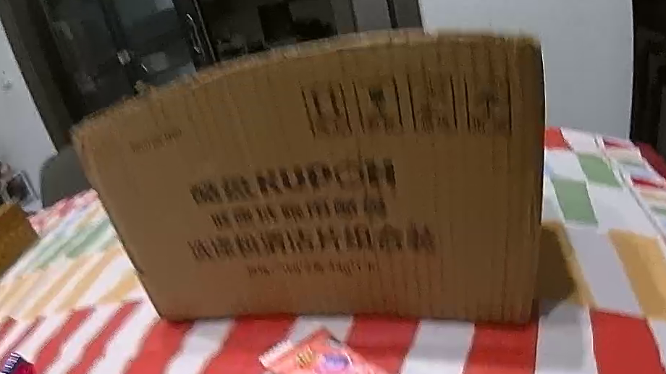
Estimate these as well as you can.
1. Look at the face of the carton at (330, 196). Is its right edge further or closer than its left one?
closer
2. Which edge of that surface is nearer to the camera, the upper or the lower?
the upper edge
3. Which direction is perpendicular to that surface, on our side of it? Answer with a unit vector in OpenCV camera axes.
x=-0.27, y=0.40, z=-0.88
